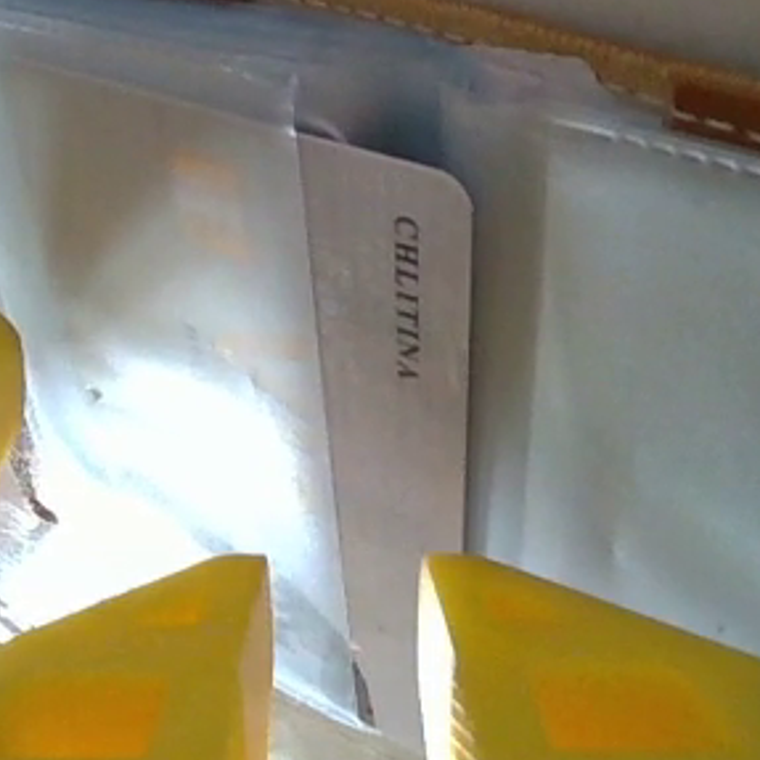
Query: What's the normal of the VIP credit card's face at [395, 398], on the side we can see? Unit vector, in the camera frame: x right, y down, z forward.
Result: [-0.49, 0.58, -0.65]
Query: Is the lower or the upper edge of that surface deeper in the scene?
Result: the lower edge
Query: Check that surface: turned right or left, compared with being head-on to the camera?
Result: left
